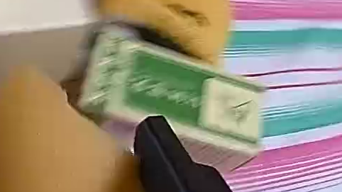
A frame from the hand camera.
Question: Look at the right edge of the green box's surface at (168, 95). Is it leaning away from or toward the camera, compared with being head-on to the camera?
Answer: away

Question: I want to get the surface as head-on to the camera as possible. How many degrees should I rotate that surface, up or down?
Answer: turn it down by 21°

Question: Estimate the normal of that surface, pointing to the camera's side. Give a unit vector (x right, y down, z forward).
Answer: (0.34, -0.33, -0.88)

